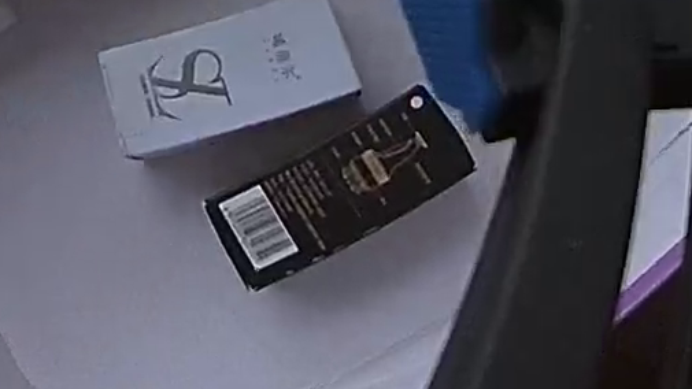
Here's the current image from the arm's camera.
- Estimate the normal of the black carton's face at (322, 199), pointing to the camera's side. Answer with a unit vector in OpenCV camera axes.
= [0.04, 0.01, -1.00]
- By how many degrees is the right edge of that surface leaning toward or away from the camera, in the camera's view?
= 1 degree away from the camera
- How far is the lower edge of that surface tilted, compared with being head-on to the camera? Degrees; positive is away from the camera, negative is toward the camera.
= 1
